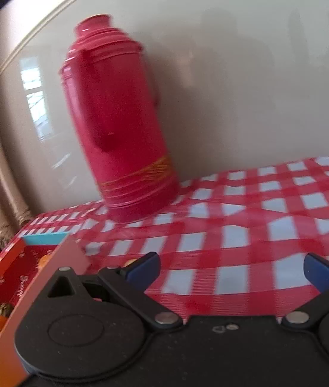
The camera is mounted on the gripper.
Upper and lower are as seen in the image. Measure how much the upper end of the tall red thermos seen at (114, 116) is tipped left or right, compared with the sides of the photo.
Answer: 16 deg left
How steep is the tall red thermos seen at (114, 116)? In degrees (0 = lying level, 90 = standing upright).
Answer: 88 deg
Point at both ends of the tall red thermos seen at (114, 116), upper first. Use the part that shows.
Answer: (93, 16) and (149, 215)
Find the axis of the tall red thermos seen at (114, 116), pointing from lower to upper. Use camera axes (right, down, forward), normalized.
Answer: (-0.31, -0.86, -0.41)
